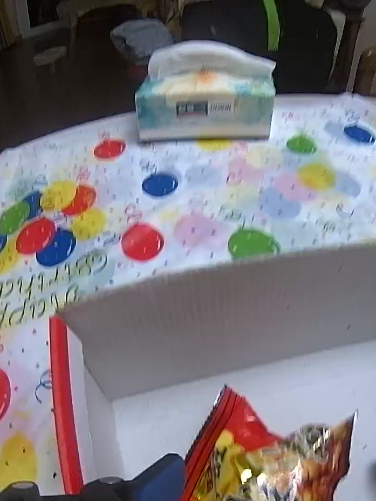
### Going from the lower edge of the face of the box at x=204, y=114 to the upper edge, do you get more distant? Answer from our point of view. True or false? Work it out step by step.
Normal (right, down, forward): x=-0.03, y=0.71, z=-0.70
Result: False.

